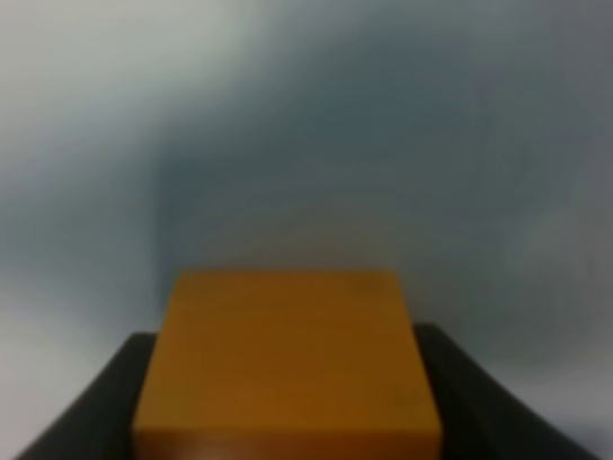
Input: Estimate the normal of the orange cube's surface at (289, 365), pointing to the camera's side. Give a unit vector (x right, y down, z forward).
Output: (0.01, -0.82, -0.57)
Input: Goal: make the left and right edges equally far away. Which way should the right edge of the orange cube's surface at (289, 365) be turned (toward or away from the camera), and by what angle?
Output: 0 deg
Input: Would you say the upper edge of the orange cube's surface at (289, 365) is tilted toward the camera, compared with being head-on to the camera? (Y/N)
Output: N
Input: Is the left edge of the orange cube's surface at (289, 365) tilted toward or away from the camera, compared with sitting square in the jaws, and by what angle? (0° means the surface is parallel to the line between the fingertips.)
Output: 3 deg away from the camera
